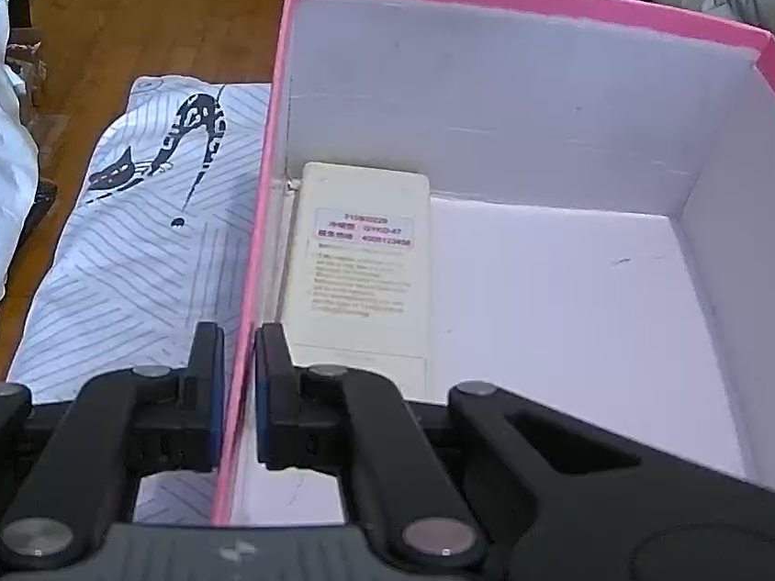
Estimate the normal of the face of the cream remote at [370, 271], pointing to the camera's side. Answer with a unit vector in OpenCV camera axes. x=0.11, y=-0.58, z=-0.80
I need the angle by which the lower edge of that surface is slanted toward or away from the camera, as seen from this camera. 38° toward the camera
